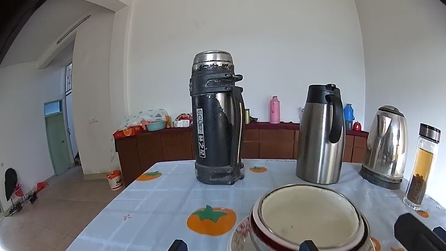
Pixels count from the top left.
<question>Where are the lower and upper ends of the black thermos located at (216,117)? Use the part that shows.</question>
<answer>(223,185) and (212,50)</answer>
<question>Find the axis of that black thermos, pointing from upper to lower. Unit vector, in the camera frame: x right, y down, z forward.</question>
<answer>(0.08, 0.99, 0.09)</answer>
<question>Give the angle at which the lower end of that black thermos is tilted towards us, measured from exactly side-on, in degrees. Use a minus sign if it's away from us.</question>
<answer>-3</answer>
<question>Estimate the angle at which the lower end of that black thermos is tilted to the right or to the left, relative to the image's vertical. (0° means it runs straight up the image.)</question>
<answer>5 degrees right</answer>
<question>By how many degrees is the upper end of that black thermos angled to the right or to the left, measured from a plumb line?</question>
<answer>2 degrees left</answer>
